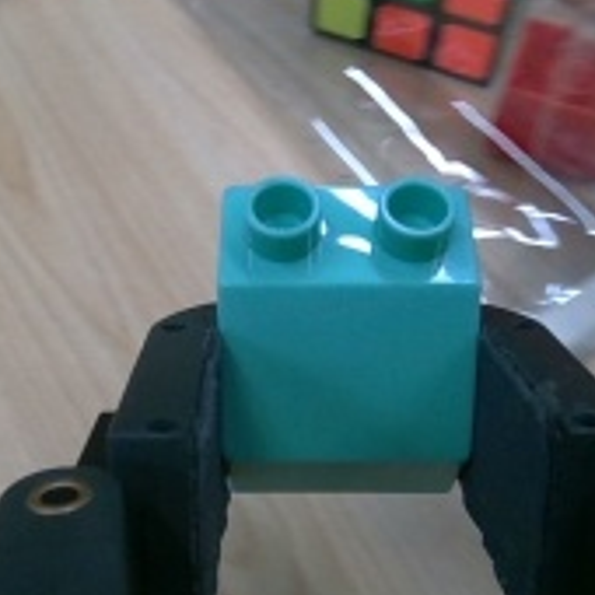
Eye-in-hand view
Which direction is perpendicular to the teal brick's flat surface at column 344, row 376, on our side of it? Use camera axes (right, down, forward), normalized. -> (-0.02, 0.23, -0.97)
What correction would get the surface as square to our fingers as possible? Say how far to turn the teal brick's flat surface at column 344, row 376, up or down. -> turn it 3 degrees down
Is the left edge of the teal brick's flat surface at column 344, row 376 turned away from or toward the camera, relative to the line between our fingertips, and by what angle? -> 3 degrees away
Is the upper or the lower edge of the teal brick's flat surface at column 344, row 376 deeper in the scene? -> lower
